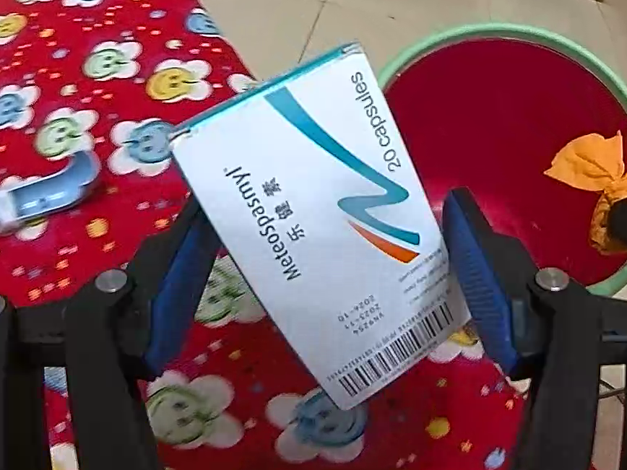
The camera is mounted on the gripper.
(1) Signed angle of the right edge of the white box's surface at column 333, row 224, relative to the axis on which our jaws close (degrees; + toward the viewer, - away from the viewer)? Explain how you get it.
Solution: Normal (right, down, forward): x=0.33, y=0.29, z=-0.90
Line between the fingertips: x=1.00, y=0.01, z=-0.04
Result: -22
